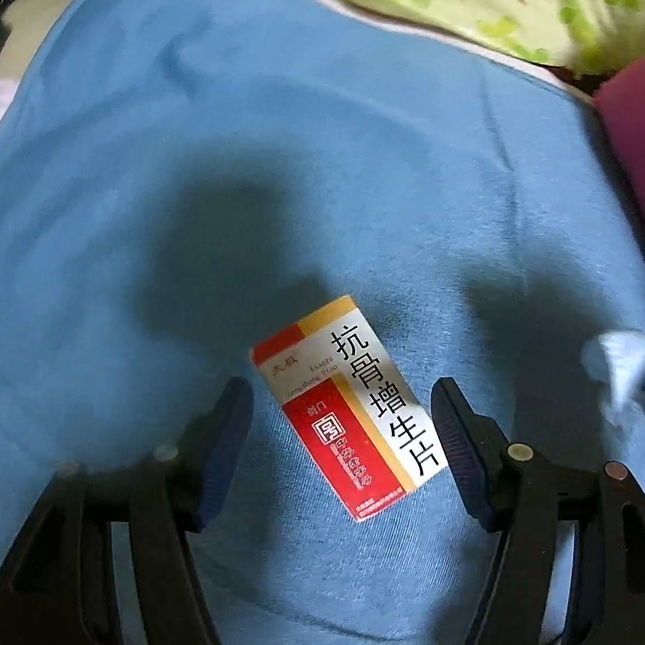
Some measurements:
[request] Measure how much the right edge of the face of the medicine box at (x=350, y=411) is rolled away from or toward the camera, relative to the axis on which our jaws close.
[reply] away by 3 degrees
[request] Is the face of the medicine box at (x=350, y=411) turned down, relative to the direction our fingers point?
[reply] nope
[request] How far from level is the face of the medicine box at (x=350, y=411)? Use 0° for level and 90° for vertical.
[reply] 4 degrees
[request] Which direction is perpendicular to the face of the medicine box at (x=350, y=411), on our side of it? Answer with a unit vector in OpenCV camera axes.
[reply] [0.02, -0.21, -0.98]
